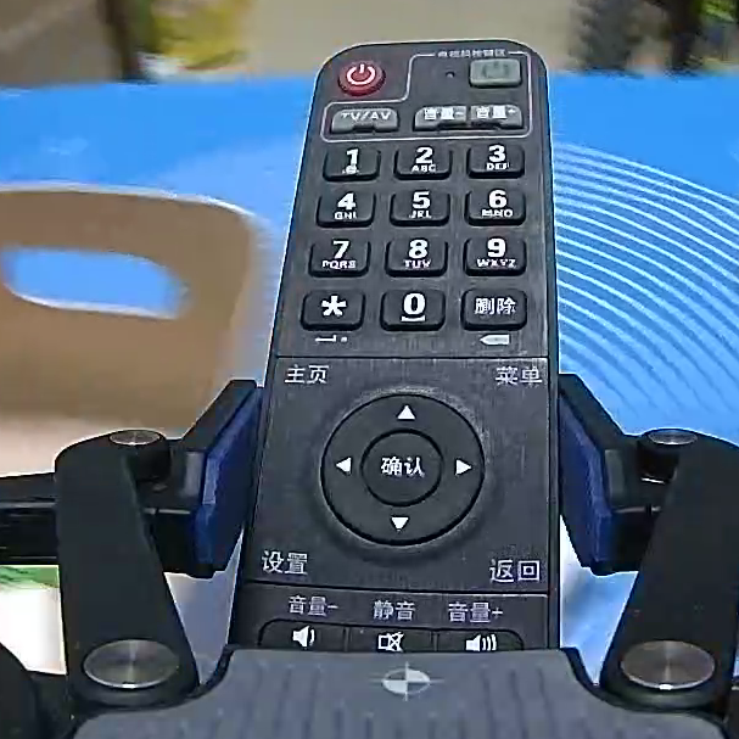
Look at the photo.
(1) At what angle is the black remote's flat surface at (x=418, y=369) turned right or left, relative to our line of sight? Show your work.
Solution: Normal (right, down, forward): (-0.13, -0.35, -0.93)
Result: 5 degrees left
